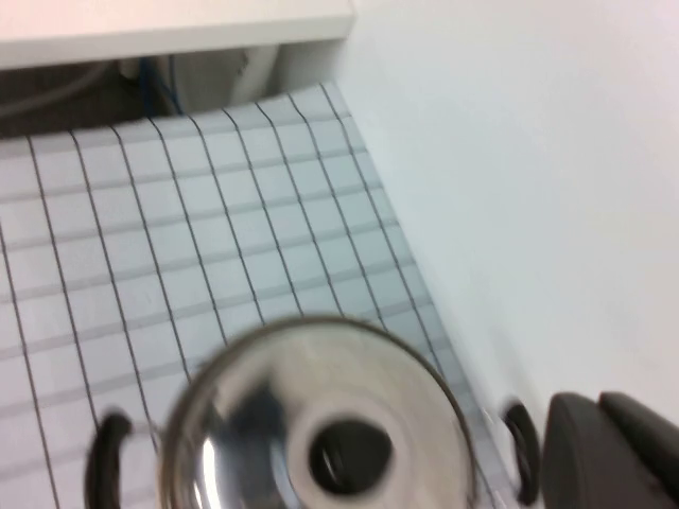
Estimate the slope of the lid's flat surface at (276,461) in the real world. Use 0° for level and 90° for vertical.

4 degrees

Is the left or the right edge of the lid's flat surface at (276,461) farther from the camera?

Right

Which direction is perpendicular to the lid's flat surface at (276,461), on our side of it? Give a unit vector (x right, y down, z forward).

(0.25, -0.39, -0.89)

